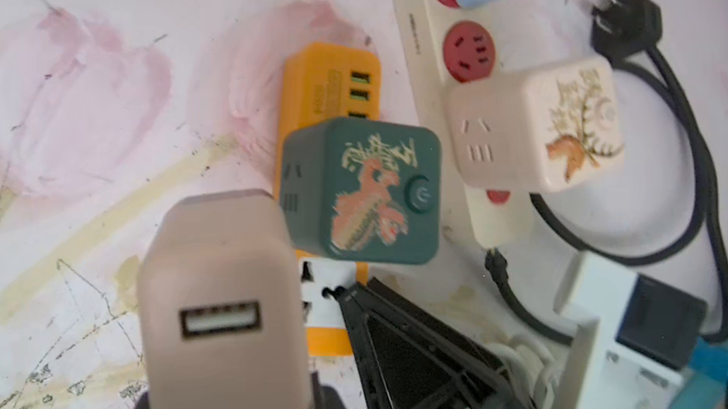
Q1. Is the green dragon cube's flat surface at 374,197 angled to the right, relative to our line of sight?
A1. Yes

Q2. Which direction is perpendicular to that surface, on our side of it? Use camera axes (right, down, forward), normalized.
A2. [0.49, 0.01, -0.87]

